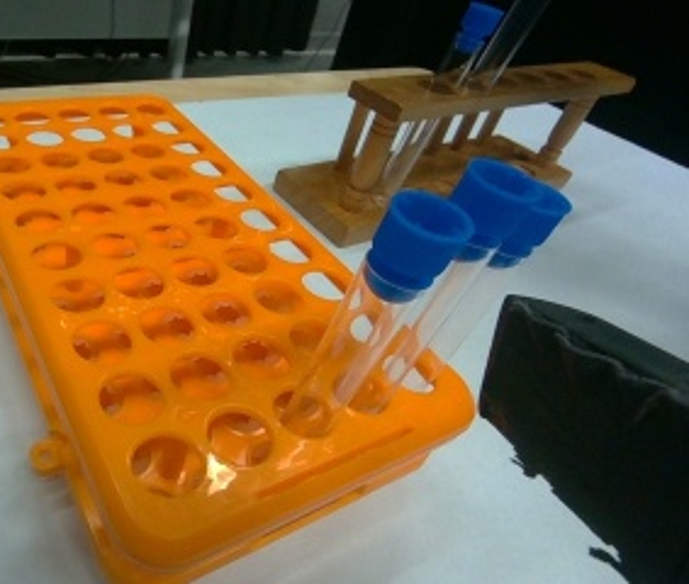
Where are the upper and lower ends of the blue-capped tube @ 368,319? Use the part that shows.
442,197 and 298,434

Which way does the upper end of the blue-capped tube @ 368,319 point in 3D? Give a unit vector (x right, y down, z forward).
(0.34, -0.67, -0.66)

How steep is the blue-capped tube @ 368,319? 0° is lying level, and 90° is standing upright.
84 degrees

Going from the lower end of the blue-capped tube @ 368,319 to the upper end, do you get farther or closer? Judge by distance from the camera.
closer

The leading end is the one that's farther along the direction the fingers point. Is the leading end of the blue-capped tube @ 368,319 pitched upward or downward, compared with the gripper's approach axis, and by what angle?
60 degrees down

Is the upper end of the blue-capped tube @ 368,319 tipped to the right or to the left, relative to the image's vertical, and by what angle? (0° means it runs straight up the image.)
31 degrees right

